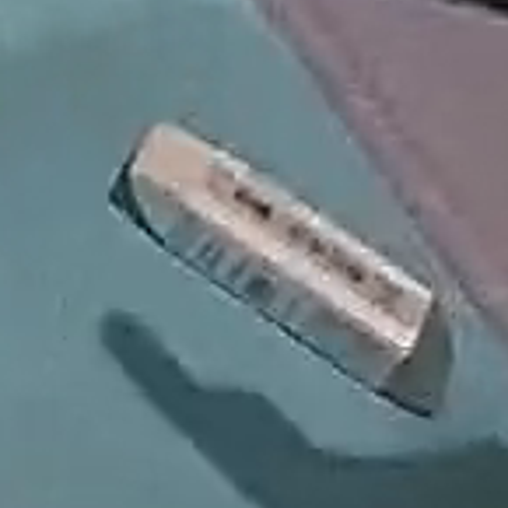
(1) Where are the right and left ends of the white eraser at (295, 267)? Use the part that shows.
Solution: (457, 383) and (130, 151)
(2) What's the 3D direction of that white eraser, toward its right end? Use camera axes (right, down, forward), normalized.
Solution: (0.82, 0.57, 0.07)
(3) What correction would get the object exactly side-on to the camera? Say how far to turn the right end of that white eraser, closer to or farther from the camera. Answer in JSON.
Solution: {"turn": "closer", "degrees": 5}
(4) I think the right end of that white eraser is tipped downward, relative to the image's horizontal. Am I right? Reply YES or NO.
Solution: YES
